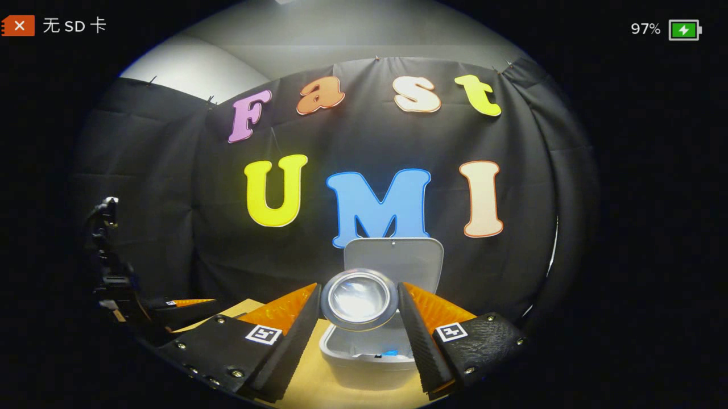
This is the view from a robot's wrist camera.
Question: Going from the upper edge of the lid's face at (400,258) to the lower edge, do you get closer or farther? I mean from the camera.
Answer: farther

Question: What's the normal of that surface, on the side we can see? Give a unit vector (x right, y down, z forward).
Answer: [-0.11, 0.10, -0.99]

